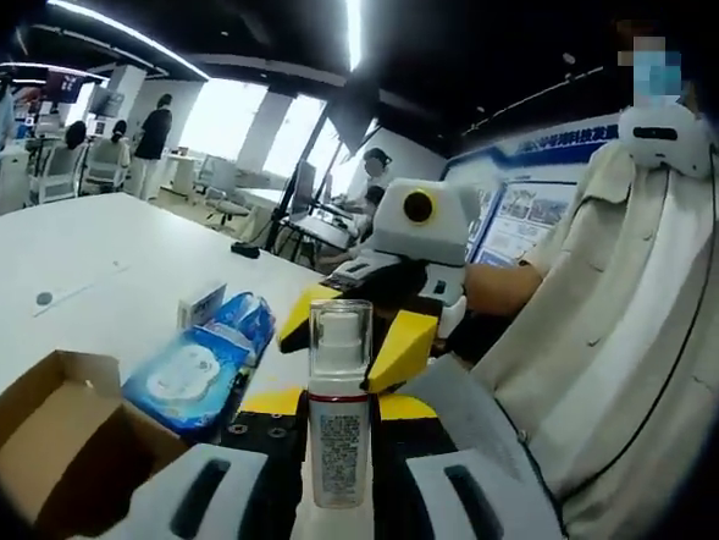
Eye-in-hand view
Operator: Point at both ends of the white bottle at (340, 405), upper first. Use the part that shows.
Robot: (340, 301) and (340, 507)
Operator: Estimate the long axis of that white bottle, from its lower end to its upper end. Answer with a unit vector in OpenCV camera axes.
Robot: (-0.02, -0.94, 0.34)
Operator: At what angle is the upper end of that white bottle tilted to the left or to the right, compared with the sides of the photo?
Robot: 0 degrees
